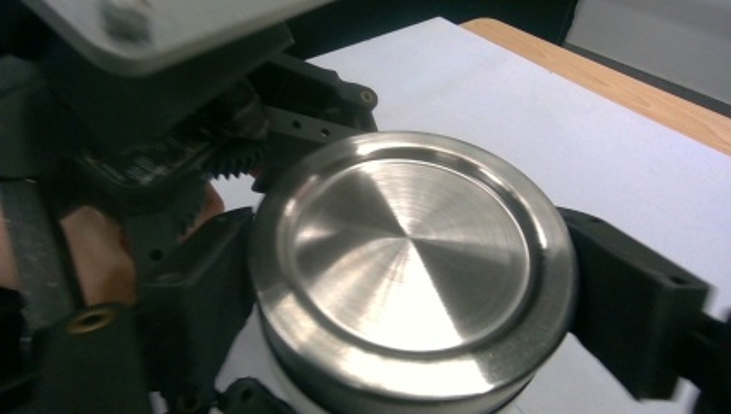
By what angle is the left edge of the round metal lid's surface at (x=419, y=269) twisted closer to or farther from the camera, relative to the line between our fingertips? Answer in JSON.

{"direction": "closer", "degrees": 1}

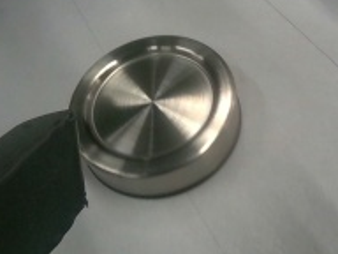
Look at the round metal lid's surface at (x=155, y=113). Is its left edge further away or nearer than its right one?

Further away

